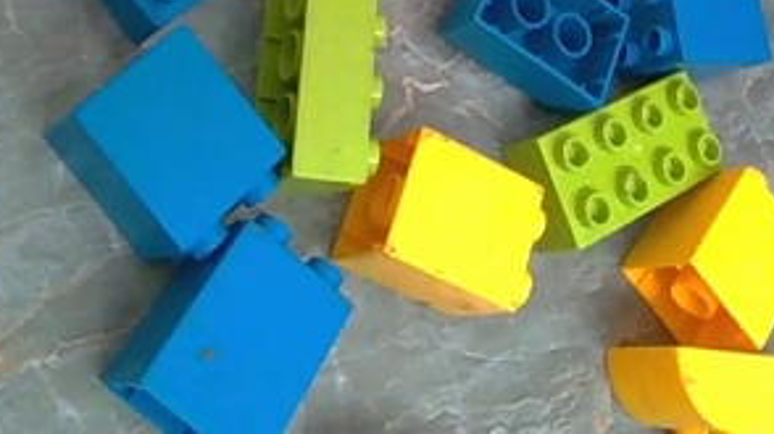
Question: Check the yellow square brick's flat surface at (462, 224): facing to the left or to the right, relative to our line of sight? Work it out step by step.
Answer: Normal (right, down, forward): [0.45, -0.07, -0.89]
Result: Right.

